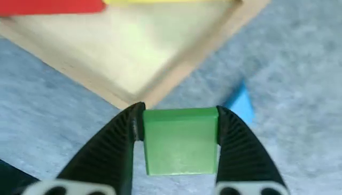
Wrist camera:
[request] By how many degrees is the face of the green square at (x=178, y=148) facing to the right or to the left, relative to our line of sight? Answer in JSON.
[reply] {"direction": "left", "degrees": 2}
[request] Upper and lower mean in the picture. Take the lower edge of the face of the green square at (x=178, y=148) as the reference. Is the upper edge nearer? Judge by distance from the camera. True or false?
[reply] true
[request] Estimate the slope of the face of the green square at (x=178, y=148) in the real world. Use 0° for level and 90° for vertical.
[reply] 17°
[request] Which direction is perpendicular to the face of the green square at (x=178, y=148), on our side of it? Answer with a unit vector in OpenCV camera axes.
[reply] [-0.06, 0.41, -0.91]
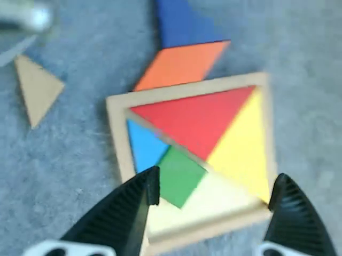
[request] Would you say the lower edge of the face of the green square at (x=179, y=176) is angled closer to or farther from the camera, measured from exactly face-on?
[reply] farther
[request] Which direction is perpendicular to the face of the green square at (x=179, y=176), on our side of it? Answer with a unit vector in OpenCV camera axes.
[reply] [0.22, 0.10, -0.97]
